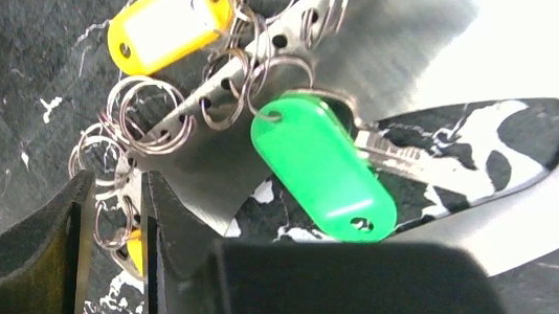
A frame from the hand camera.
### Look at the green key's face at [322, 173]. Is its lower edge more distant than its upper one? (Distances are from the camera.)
Yes

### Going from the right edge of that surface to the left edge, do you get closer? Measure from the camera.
No

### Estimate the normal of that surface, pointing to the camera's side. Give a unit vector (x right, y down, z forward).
x=-0.28, y=0.47, z=-0.84

